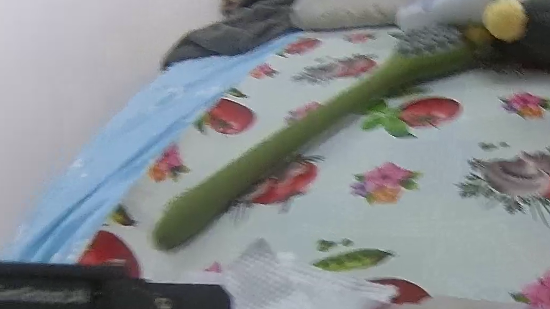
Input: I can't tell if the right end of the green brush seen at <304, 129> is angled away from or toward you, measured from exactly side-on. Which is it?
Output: away from me
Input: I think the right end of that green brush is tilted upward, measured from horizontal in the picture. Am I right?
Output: yes
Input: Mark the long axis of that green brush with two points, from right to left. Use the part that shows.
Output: <466, 34> and <157, 246>
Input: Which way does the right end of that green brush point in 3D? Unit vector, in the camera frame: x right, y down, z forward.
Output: (0.77, -0.55, 0.33)
